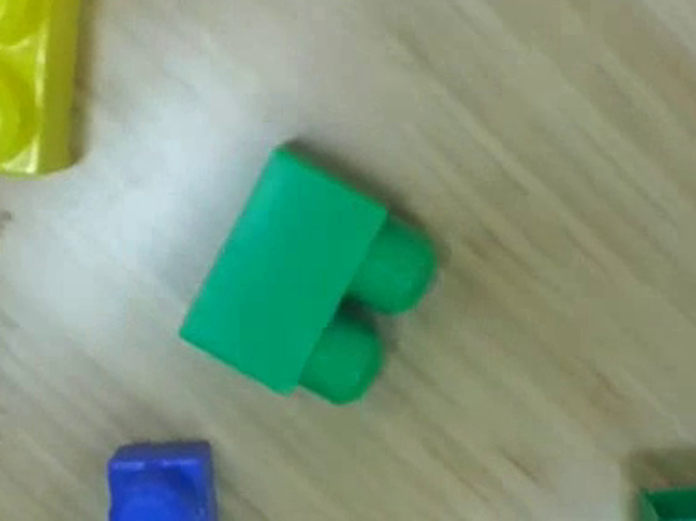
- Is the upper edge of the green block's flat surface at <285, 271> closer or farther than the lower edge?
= closer
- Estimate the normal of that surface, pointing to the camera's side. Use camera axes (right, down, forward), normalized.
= [-0.04, 0.19, -0.98]
